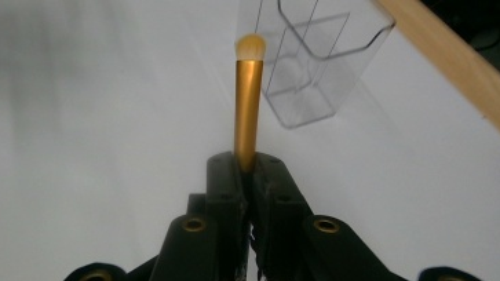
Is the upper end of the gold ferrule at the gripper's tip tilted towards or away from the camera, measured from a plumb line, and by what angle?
away by 36°

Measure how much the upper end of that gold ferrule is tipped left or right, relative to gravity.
left by 13°

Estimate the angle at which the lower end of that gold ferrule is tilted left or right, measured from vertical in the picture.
left by 2°

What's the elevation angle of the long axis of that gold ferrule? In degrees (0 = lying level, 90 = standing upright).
52°

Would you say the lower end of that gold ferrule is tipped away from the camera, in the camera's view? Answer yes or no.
yes

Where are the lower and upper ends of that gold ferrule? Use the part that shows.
(244, 171) and (249, 61)

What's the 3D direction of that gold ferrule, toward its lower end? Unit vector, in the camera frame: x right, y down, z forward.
(-0.04, 0.94, 0.33)

